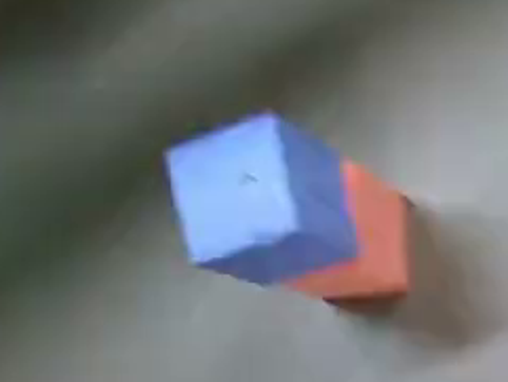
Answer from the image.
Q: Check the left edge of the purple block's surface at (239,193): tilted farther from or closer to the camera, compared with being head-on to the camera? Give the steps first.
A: Normal (right, down, forward): [-0.61, -0.23, -0.75]
Result: Farther from the camera
